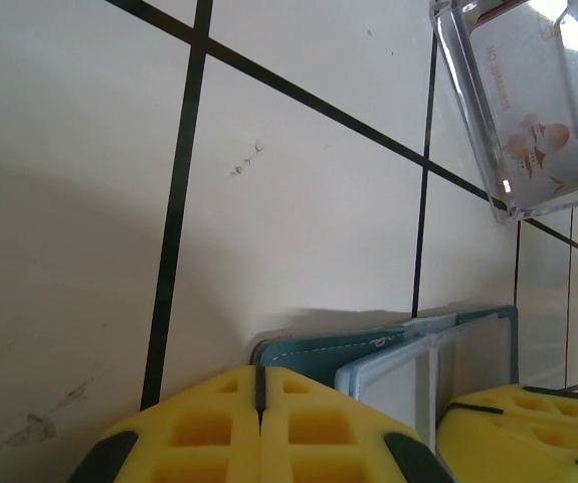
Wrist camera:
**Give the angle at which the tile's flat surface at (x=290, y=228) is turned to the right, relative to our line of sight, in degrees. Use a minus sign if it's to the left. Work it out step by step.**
Normal (right, down, forward): x=0.69, y=-0.01, z=-0.72
Result: 44

